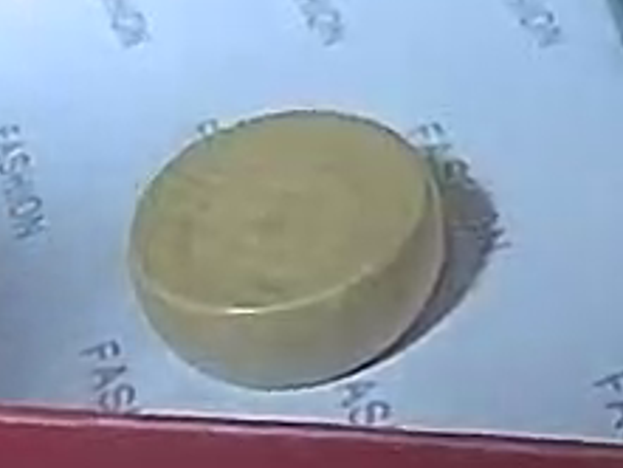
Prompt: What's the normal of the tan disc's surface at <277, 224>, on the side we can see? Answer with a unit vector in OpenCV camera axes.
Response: [-0.26, -0.69, -0.68]

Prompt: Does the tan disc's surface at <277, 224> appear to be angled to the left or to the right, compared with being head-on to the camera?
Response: Left

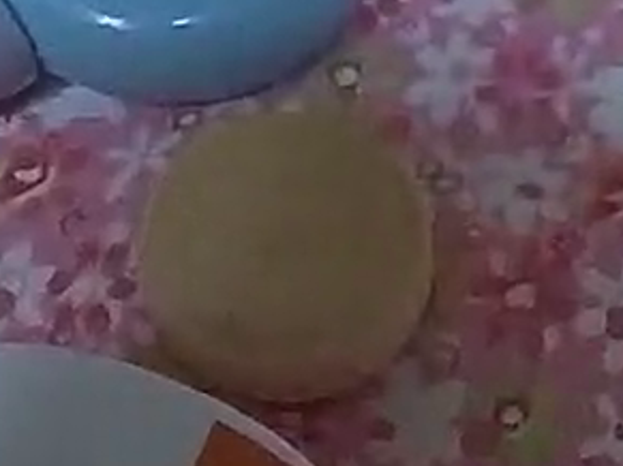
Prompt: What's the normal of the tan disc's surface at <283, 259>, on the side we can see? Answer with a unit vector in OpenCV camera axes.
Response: [-0.03, -0.43, -0.90]

